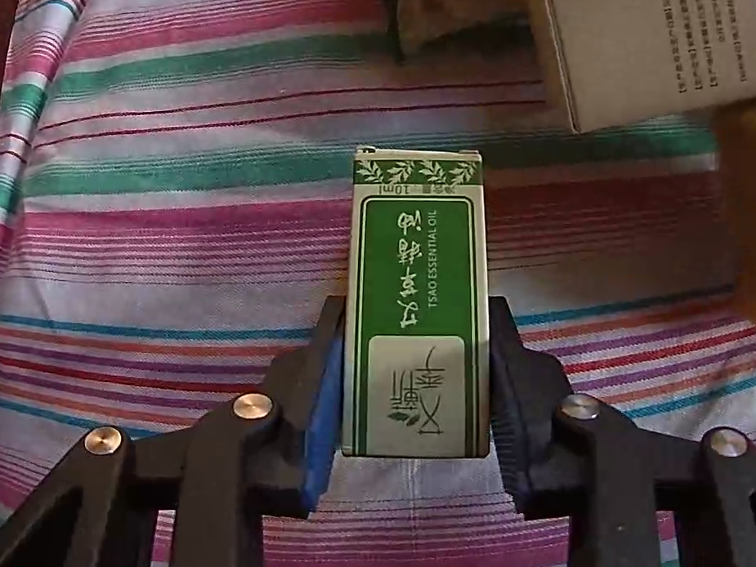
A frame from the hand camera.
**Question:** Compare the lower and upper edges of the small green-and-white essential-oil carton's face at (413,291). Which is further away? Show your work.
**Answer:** Normal (right, down, forward): [-0.10, -0.23, -0.97]
Result: upper

